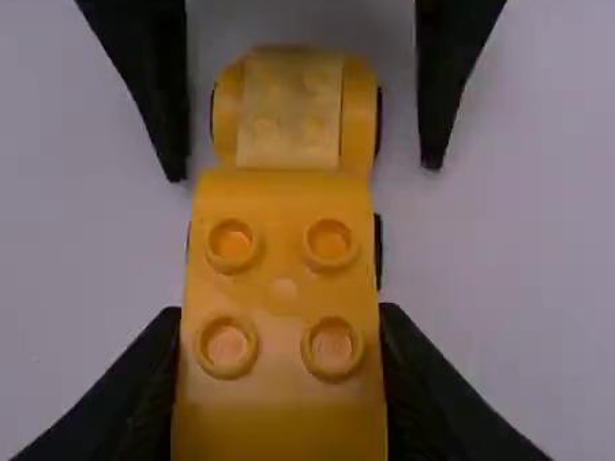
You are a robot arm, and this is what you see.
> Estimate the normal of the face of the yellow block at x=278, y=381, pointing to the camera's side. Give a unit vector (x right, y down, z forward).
x=0.03, y=-0.27, z=-0.96
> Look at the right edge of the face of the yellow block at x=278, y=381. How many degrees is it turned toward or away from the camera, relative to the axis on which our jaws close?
0 deg
